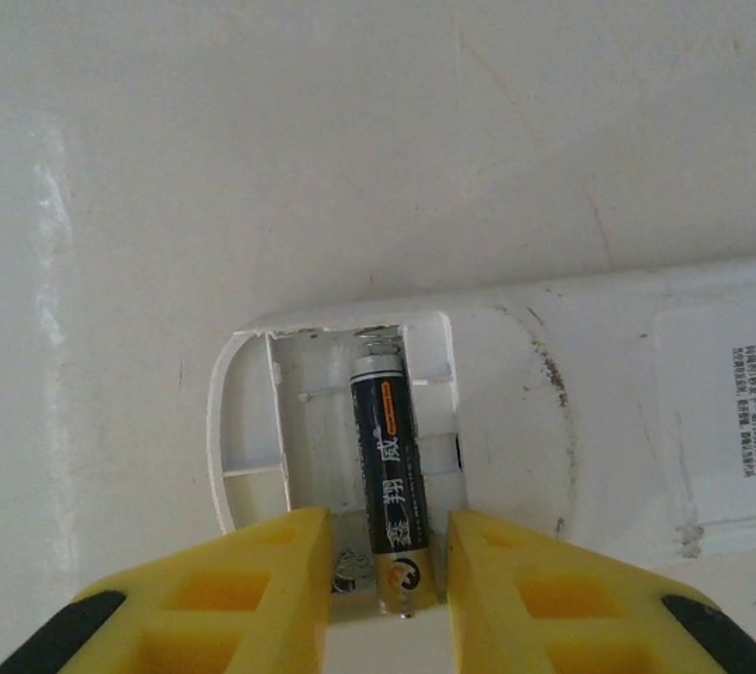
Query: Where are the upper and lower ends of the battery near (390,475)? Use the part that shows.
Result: (374,348) and (408,615)
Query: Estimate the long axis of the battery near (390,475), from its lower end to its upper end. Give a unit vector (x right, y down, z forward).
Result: [-0.13, -0.99, 0.03]
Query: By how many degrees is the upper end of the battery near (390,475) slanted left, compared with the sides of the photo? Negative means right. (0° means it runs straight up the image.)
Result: 7
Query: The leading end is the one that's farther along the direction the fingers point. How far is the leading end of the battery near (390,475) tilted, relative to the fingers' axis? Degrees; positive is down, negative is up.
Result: -62
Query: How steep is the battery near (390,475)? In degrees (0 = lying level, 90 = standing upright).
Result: 5 degrees
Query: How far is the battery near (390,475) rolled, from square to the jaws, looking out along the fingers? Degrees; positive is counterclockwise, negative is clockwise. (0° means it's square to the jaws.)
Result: 9
